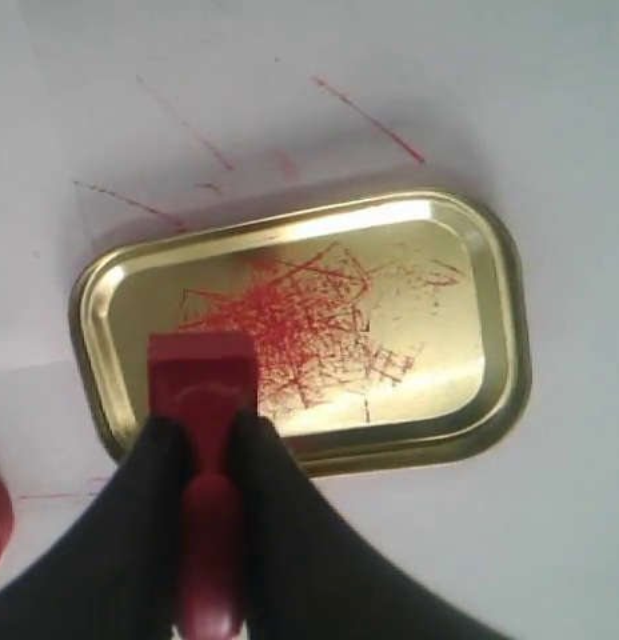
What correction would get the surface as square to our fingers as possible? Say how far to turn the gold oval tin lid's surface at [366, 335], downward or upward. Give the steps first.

Normal (right, down, forward): x=-0.01, y=0.32, z=-0.95
Fingers: x=-0.16, y=-0.39, z=0.91
Result: turn it 4° down

